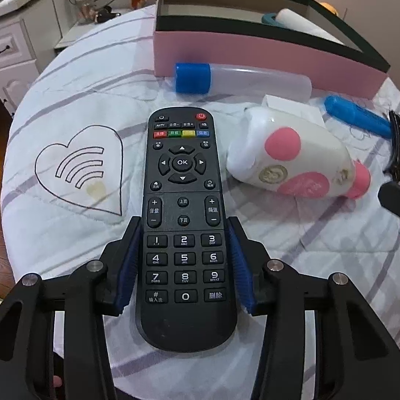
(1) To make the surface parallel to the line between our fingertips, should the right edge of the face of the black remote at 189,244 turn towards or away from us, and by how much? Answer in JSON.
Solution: {"turn": "away", "degrees": 2}
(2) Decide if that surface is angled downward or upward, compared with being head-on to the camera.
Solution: Up.
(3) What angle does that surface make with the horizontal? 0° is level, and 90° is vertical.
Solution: 4°.
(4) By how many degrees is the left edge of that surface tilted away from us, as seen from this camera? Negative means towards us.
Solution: -1
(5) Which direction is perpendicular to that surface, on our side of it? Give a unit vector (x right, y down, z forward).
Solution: (0.06, -0.40, -0.91)
